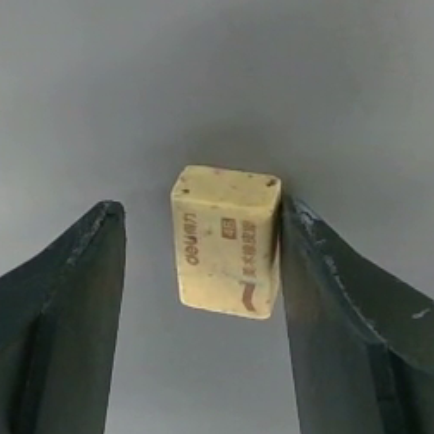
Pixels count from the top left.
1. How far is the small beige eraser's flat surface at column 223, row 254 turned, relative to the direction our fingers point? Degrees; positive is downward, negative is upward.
-19
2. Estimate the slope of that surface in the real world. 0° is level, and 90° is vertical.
3 deg
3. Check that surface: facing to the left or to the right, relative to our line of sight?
left
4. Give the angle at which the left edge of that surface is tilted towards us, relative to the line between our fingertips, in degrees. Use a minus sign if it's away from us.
-15
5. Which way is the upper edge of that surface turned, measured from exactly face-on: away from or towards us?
towards
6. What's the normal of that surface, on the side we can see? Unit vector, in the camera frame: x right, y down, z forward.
[-0.24, 0.59, -0.77]
